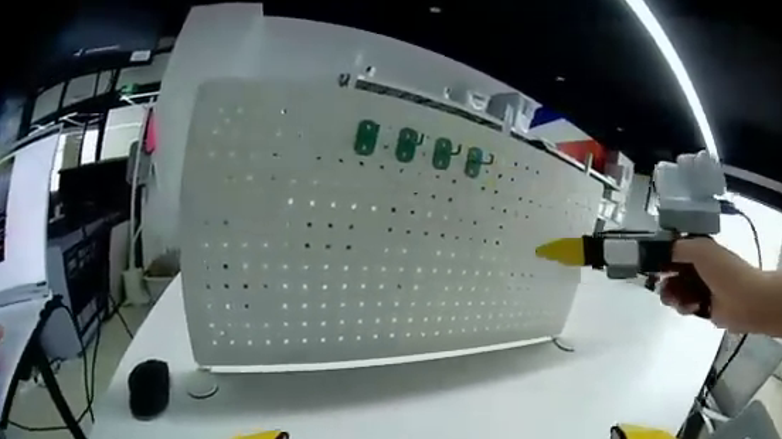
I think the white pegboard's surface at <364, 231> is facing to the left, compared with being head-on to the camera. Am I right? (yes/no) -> No.
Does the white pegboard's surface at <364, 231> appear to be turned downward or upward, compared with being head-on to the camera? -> Down.
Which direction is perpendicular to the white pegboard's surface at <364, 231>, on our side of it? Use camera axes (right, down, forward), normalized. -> [0.33, 0.17, -0.93]
